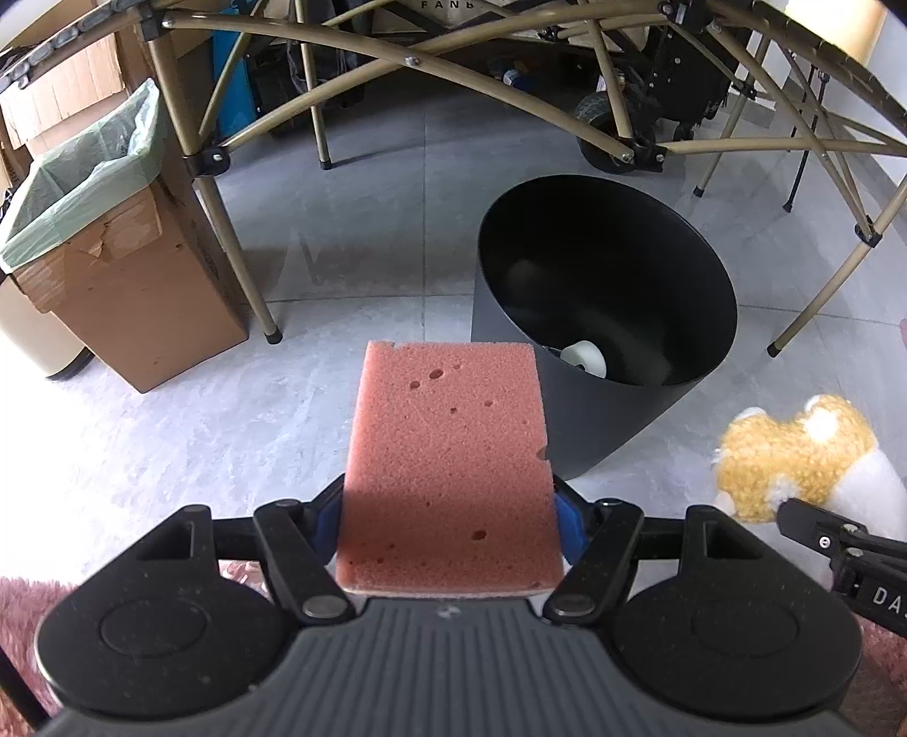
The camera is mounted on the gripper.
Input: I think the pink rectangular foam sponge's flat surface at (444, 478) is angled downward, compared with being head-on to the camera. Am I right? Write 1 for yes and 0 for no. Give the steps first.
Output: Normal (right, down, forward): (0.03, -0.66, -0.75)
Result: 0
